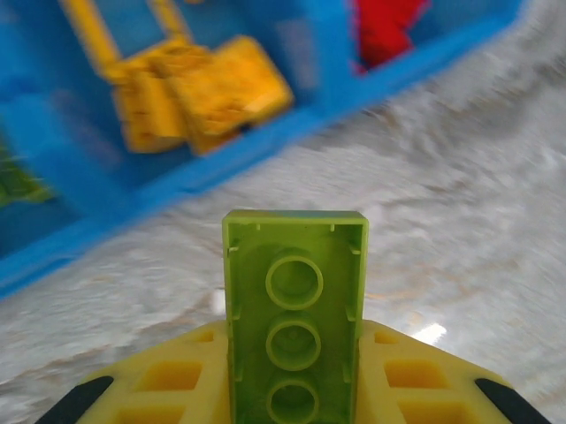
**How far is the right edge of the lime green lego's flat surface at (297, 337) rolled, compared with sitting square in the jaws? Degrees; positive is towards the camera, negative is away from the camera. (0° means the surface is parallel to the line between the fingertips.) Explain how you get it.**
Normal (right, down, forward): [-0.02, 0.12, -0.99]
Line between the fingertips: [1.00, 0.00, -0.03]
Result: 0

